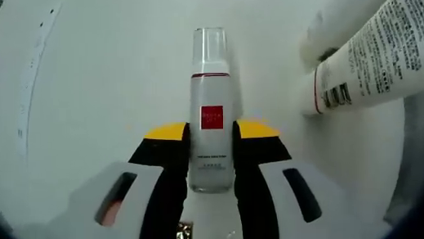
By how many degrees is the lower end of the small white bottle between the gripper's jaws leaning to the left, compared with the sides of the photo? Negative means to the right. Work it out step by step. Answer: Ends: lower column 211, row 192; upper column 208, row 28
Result: -1
